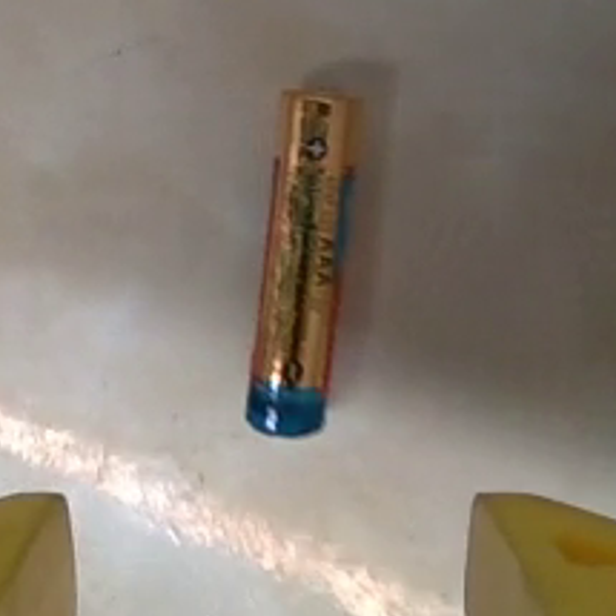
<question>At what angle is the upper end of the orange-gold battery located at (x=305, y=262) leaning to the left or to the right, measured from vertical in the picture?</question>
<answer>6 degrees right.</answer>
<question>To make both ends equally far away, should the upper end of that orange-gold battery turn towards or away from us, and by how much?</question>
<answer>Turn it 10 degrees away from us.</answer>
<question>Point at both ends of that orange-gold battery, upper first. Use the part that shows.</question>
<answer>(x=323, y=91) and (x=285, y=438)</answer>
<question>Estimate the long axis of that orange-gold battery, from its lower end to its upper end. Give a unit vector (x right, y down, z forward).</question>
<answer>(0.11, -0.97, -0.21)</answer>
